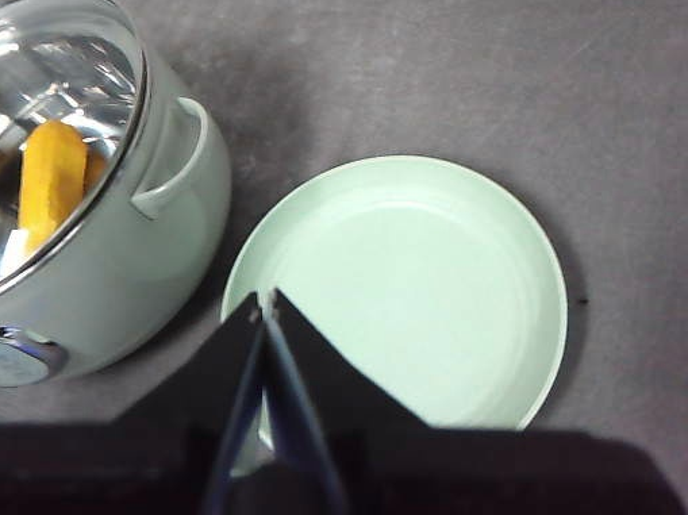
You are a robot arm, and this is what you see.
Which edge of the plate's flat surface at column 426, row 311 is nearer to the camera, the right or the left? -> The right edge
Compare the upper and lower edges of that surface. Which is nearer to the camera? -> The lower edge
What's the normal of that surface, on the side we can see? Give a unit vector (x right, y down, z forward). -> [-0.28, -0.37, -0.89]
